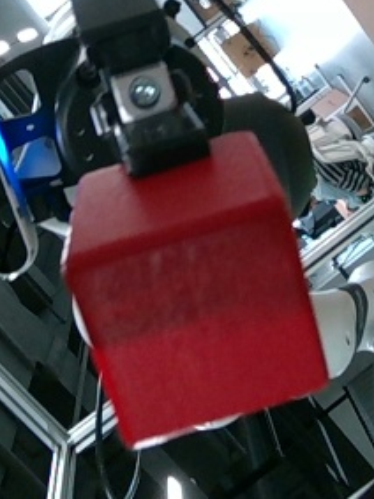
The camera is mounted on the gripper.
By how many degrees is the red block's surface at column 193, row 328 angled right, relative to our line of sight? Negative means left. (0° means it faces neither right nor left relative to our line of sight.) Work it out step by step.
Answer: Normal (right, down, forward): [0.03, 0.47, -0.88]
Result: 3
